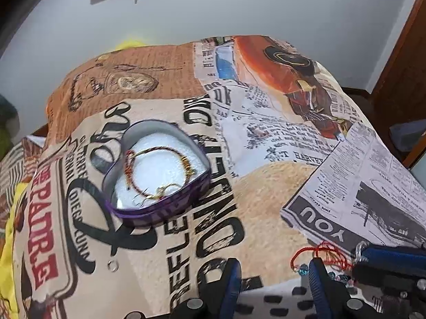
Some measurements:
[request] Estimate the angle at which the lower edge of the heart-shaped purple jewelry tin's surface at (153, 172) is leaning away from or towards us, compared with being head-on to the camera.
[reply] towards us by 32 degrees
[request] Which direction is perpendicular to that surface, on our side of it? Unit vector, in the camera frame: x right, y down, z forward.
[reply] (0.12, -0.57, -0.81)
